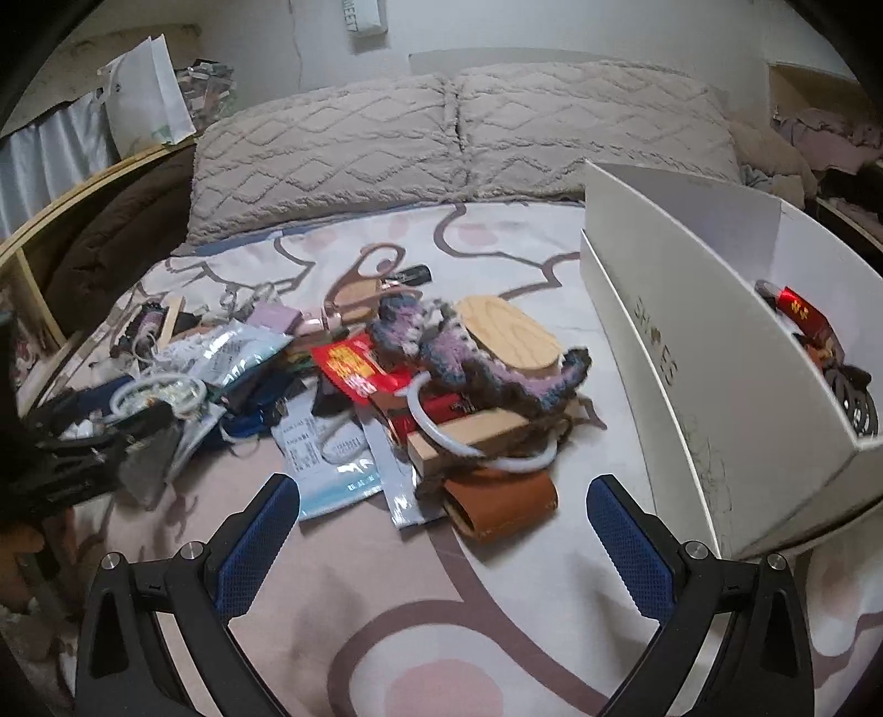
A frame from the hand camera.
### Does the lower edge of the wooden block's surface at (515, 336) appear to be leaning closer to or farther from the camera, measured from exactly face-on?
Closer to the camera.

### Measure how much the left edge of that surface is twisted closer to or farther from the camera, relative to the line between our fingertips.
Farther from the camera by 4 degrees.

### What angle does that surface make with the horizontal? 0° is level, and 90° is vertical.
2 degrees.

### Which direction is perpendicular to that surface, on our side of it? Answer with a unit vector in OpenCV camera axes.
[-0.08, -0.75, -0.65]

